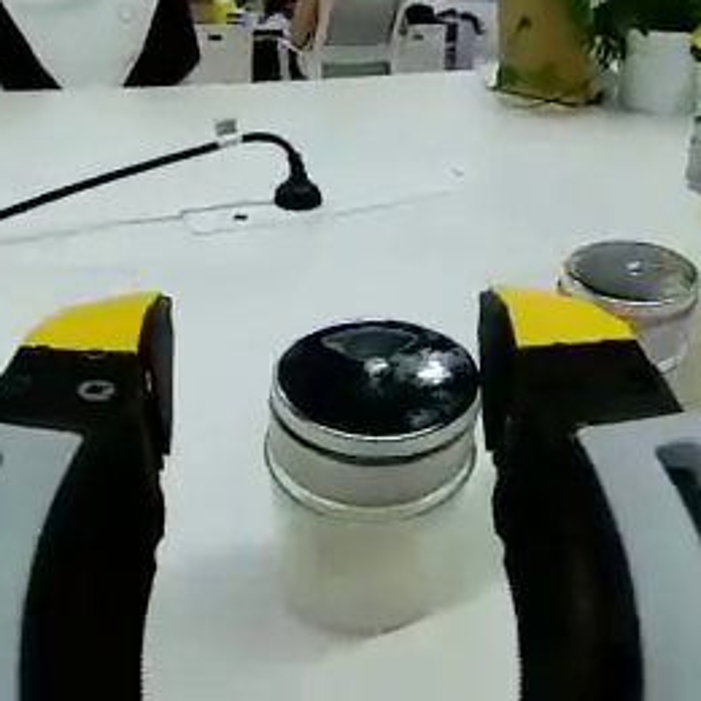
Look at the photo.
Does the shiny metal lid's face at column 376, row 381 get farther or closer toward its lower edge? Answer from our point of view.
Closer
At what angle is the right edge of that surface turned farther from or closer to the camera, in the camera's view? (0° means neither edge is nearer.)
4° farther
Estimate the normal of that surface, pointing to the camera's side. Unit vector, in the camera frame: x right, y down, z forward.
x=0.03, y=-0.78, z=-0.63
